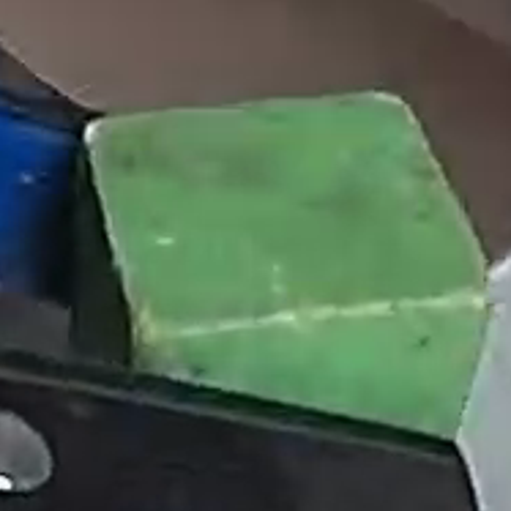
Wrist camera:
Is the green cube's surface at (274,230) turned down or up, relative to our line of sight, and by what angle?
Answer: 52 degrees up
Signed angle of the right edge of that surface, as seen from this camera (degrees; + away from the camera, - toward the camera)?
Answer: 5
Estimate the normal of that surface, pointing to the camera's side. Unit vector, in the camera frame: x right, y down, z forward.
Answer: x=0.04, y=-0.78, z=-0.62
